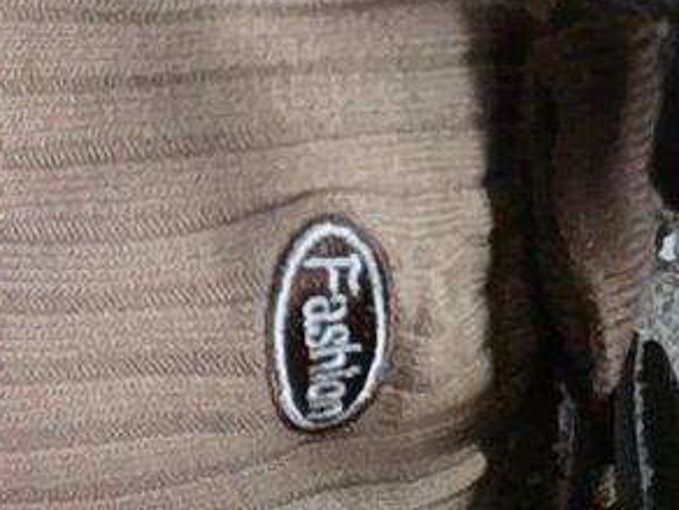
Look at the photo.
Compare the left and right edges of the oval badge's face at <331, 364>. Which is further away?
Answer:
Right
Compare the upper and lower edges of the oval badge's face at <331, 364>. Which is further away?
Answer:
Lower
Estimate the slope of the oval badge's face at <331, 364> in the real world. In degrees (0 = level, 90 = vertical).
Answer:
15°
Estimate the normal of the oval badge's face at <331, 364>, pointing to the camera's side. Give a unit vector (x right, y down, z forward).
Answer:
(0.41, 0.48, -0.78)
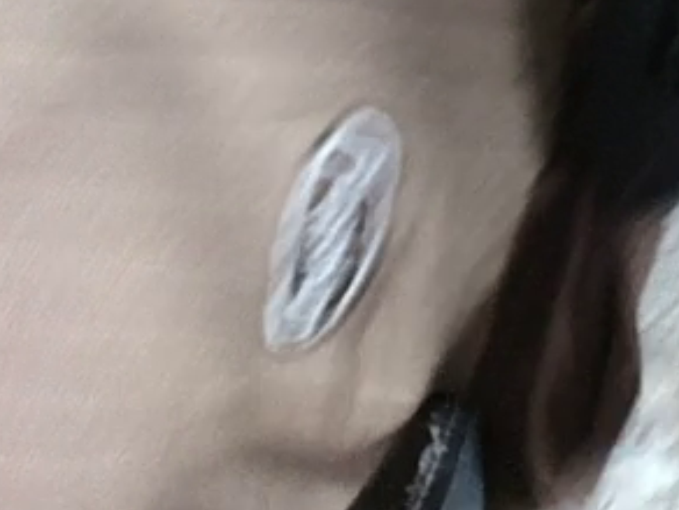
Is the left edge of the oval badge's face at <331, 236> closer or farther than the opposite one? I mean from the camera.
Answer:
Closer
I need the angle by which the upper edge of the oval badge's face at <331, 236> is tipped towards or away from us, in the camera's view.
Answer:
15° towards
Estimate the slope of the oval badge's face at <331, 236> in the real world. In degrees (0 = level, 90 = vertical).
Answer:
1°
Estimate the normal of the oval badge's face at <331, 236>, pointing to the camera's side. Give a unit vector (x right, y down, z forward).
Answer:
(0.32, 0.27, -0.91)
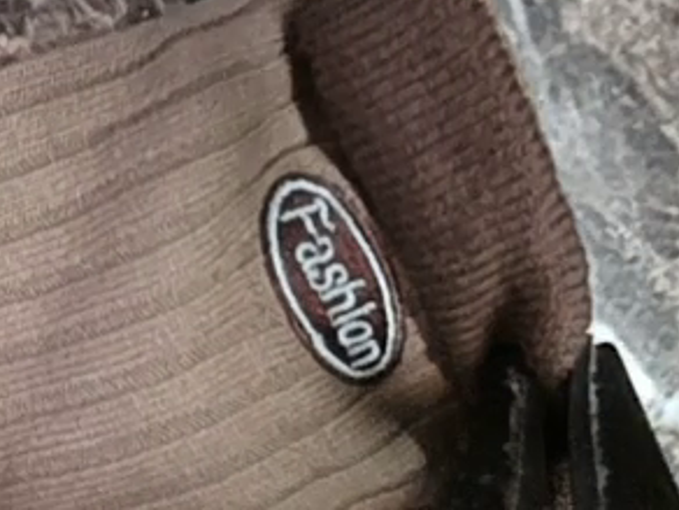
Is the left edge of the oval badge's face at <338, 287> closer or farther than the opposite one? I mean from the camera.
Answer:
Closer
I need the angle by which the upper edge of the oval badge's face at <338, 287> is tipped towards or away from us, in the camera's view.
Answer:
11° towards
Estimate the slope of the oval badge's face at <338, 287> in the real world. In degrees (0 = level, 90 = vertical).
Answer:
4°
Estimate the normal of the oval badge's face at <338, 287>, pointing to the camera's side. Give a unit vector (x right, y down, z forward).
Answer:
(0.34, 0.14, -0.93)
